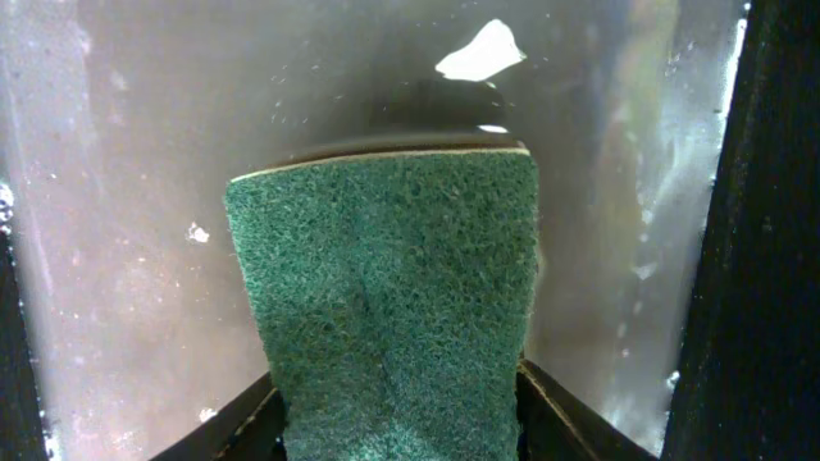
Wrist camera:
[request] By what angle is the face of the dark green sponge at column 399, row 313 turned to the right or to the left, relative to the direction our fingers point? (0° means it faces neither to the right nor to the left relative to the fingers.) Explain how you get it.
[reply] Normal (right, down, forward): (-0.01, 0.24, -0.97)
Fingers: (0.00, -0.42, 0.91)
Result: Left by 1°.
